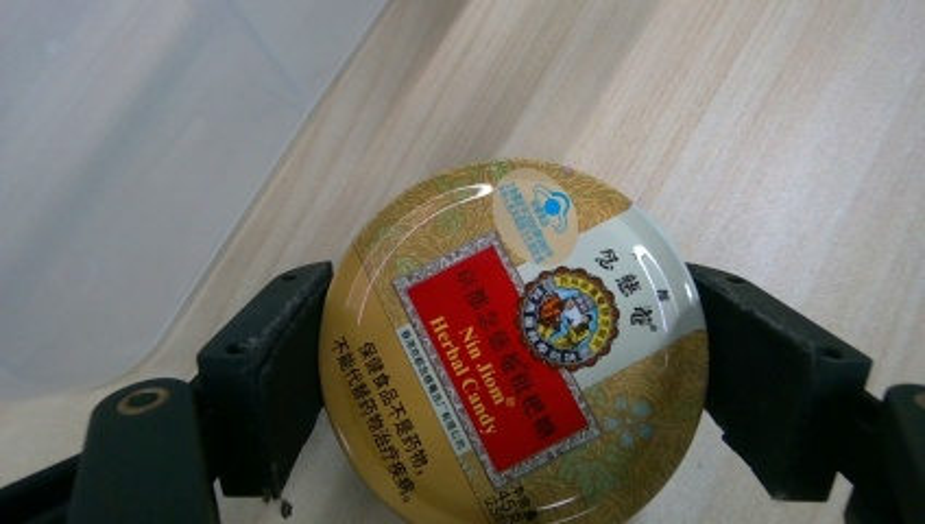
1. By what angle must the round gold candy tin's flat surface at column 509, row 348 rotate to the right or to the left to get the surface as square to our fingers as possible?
turn it right by 2°
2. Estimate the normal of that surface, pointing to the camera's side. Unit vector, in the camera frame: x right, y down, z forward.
(-0.04, -0.09, -1.00)
